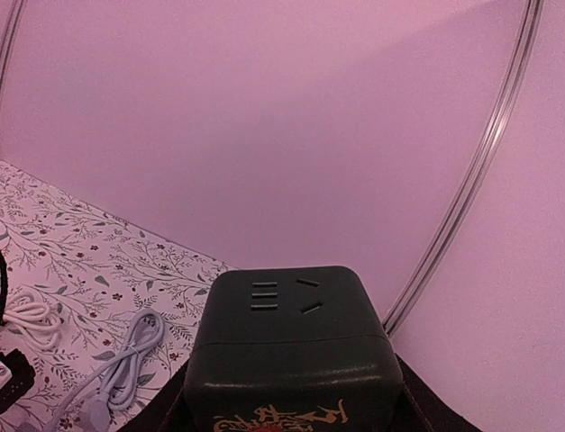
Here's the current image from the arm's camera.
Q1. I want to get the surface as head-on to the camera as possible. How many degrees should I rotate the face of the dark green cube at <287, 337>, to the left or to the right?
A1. Turn it right by 2°.

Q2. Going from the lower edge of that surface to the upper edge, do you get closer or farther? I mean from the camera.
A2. Farther.

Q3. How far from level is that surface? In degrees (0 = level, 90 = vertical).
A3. 23°.

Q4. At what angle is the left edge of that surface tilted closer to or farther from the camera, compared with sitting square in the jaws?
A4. 0°.

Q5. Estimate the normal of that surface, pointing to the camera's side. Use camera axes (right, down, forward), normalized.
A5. [-0.03, -0.93, -0.36]

